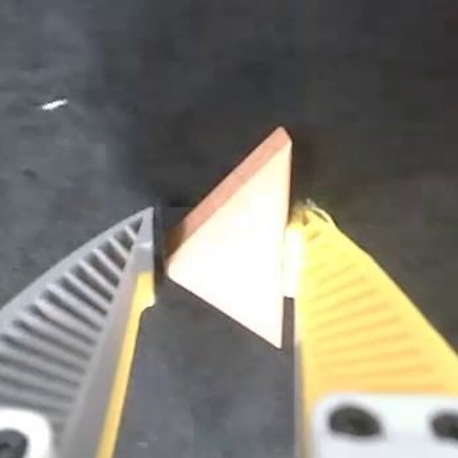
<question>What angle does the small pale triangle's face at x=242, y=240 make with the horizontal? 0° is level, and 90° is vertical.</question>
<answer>11 deg</answer>
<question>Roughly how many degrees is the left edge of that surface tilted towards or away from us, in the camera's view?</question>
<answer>Towards us by 7 deg</answer>
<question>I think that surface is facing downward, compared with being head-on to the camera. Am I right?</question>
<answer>Yep</answer>
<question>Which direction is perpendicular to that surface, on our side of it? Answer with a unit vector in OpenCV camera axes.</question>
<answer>x=0.09, y=0.45, z=-0.89</answer>
